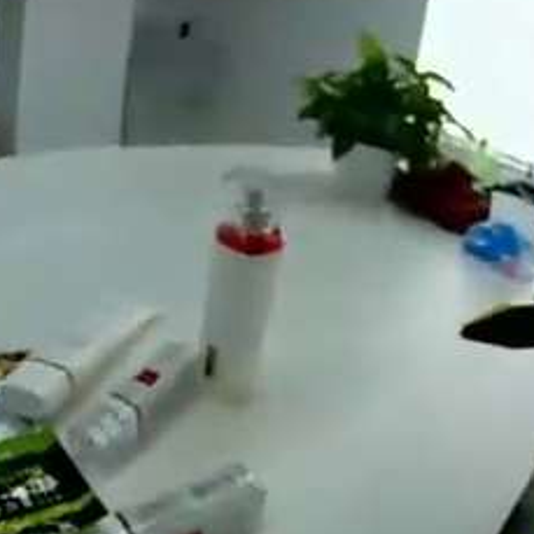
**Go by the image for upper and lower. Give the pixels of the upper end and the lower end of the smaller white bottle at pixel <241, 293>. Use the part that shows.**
<258, 186> and <223, 400>

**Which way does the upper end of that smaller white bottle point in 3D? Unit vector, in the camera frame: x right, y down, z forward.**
x=0.17, y=-0.94, z=-0.29

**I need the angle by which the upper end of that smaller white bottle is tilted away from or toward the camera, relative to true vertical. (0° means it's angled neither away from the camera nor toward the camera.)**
away by 5°

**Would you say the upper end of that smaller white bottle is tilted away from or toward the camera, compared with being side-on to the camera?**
toward

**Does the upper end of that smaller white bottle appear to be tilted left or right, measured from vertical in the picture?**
right

